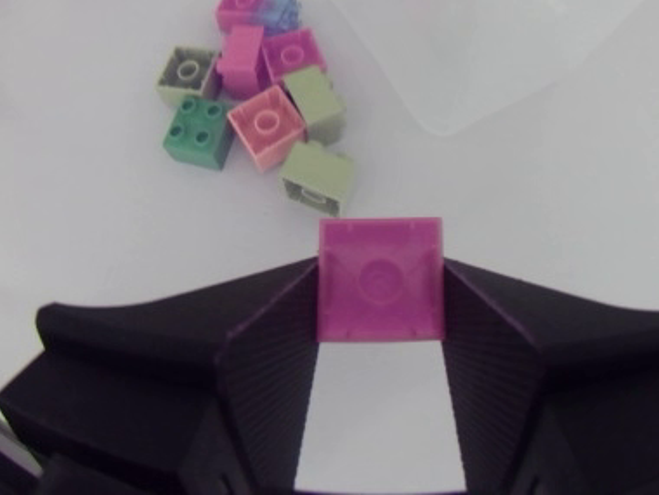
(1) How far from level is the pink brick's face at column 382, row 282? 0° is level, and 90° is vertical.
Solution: 9 degrees
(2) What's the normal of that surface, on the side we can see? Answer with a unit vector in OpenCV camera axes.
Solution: [-0.14, -0.13, -0.98]
